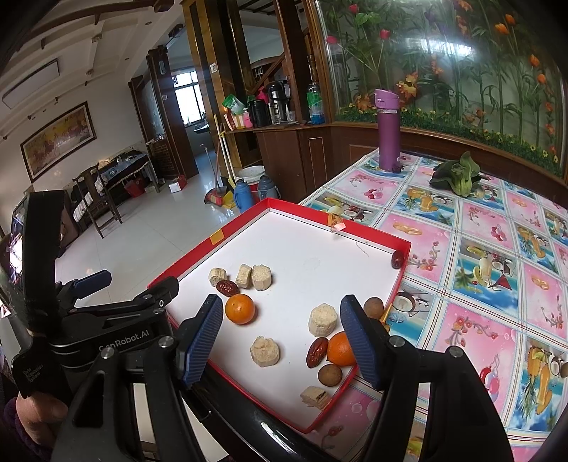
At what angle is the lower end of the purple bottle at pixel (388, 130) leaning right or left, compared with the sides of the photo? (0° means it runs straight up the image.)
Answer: Right by 2 degrees
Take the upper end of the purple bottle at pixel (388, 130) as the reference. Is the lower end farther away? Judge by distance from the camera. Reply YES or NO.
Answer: YES
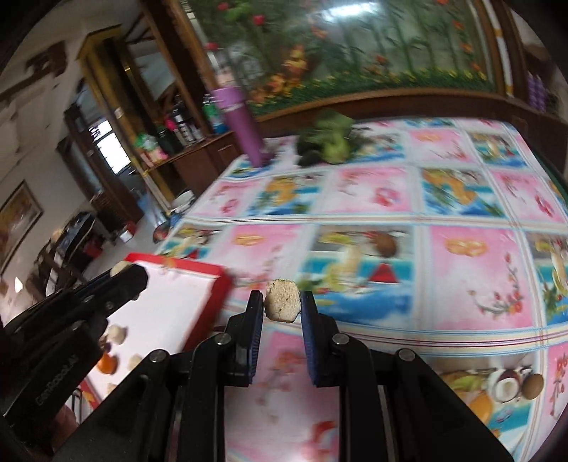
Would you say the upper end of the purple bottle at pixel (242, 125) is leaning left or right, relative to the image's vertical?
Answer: Left
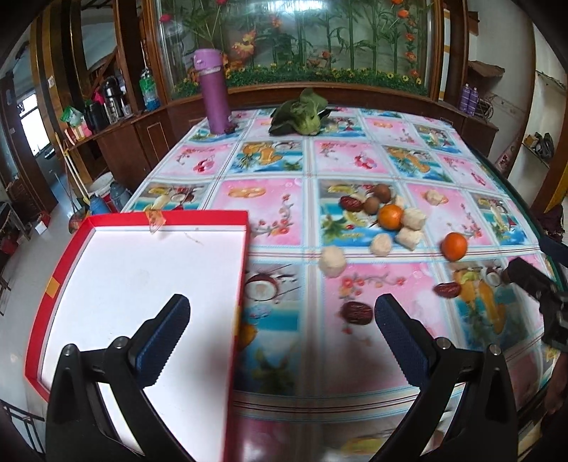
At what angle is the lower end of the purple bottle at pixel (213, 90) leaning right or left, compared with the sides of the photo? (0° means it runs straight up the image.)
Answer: Right by 11 degrees
